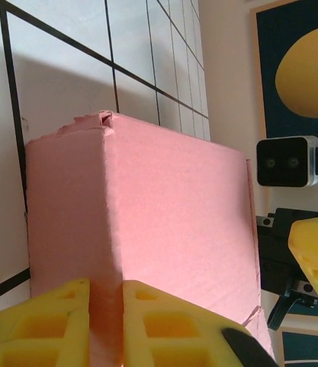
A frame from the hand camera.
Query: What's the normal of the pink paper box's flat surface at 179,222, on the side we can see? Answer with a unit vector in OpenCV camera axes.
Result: (0.86, -0.08, -0.50)
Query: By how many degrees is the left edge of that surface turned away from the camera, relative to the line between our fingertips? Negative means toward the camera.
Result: -49
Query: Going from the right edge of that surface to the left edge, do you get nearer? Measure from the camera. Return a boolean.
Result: True
